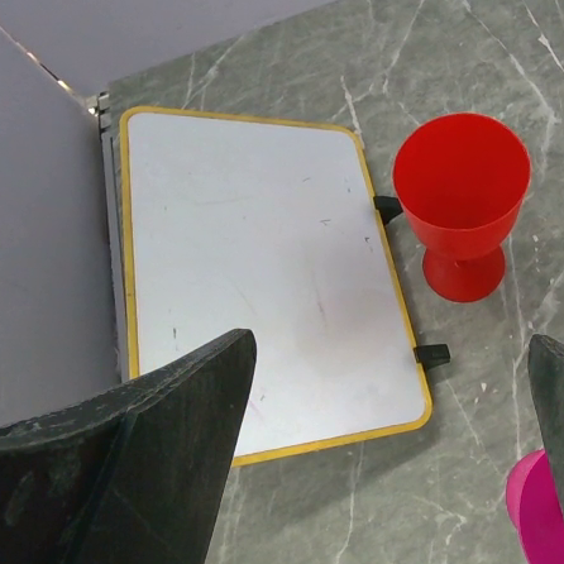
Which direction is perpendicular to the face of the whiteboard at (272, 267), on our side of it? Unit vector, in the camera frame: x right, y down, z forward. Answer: x=0.21, y=-0.45, z=-0.87
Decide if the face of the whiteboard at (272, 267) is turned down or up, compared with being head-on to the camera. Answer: up
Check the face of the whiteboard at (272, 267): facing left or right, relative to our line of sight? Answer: right
